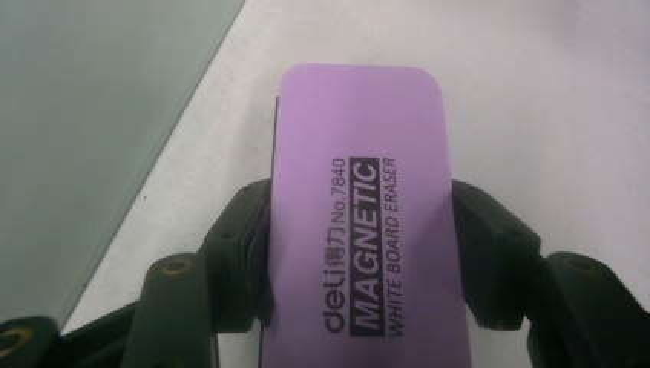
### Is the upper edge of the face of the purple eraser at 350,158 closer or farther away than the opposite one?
Farther away.

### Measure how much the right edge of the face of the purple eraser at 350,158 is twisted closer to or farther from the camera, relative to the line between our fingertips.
Farther from the camera by 2 deg.

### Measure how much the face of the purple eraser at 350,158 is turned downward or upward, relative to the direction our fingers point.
Upward by 33 deg.

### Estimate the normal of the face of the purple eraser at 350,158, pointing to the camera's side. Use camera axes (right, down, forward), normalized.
[0.04, -0.27, -0.96]

